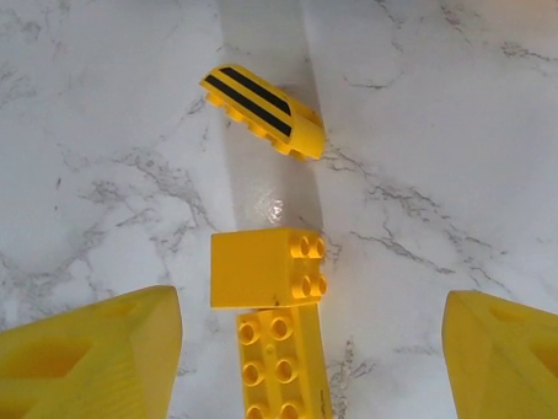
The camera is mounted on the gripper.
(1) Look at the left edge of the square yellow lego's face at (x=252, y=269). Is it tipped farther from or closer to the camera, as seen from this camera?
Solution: Farther from the camera
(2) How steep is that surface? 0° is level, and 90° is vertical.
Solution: 1 degree
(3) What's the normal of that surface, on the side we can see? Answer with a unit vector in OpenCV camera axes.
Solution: (-0.48, -0.11, -0.87)
